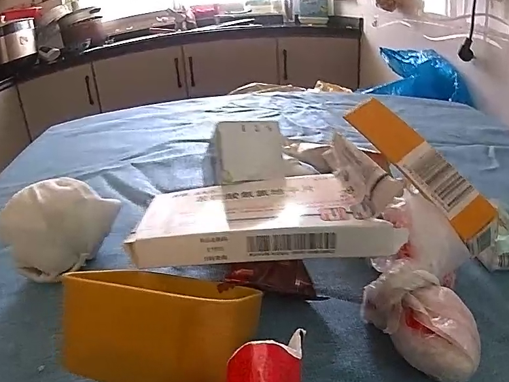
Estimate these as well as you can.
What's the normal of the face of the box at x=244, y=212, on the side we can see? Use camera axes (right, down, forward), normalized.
x=-0.09, y=-0.91, z=-0.41
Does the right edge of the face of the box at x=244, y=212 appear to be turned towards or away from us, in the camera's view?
Towards us
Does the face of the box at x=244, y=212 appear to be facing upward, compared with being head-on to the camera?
Yes
